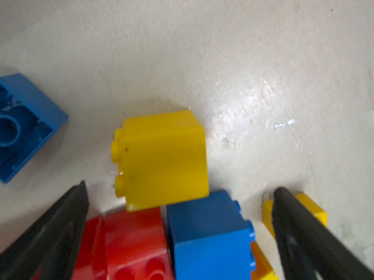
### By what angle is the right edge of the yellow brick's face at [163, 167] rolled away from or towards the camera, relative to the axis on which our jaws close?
8° away from the camera.

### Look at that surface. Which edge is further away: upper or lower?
The lower edge.

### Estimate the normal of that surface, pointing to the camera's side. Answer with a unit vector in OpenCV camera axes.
(0.18, 0.36, -0.92)

